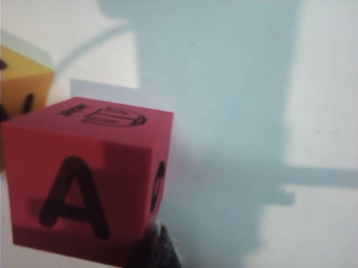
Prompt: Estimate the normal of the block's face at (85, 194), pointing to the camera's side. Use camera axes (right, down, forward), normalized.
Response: [-0.07, 0.28, -0.96]

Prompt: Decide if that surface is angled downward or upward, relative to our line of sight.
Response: downward

